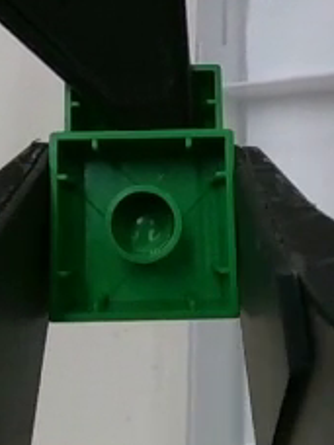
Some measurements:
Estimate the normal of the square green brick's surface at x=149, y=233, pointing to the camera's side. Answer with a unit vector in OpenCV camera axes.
x=0.06, y=0.08, z=-0.99
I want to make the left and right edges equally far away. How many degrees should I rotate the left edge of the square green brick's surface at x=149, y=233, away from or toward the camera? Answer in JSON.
{"turn": "away", "degrees": 2}
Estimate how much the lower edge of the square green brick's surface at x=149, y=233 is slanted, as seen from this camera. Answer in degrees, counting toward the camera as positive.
-6
